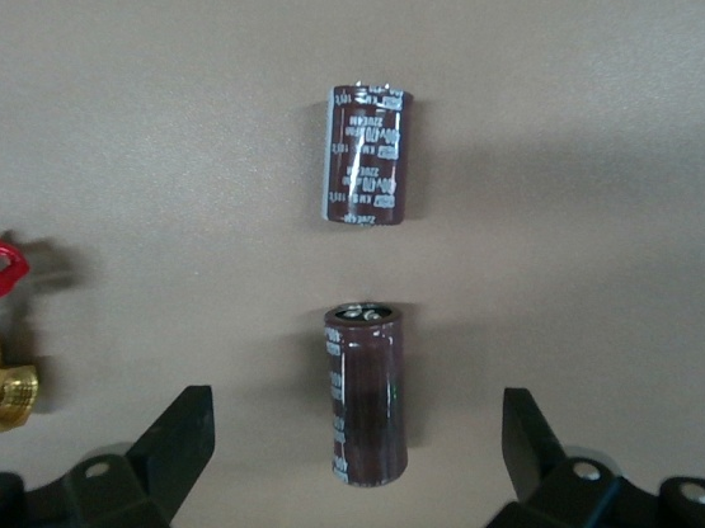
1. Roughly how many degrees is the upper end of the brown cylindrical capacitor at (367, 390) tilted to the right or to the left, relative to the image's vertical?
3 degrees left
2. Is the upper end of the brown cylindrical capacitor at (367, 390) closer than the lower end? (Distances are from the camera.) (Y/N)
Y
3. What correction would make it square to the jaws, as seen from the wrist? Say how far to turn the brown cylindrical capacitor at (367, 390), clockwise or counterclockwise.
Turn it 1 degree CW
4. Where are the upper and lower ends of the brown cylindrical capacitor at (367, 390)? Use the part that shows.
(363, 303) and (371, 486)
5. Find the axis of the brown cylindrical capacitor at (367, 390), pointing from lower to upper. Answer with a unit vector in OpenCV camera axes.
x=-0.05, y=-0.99, z=-0.15
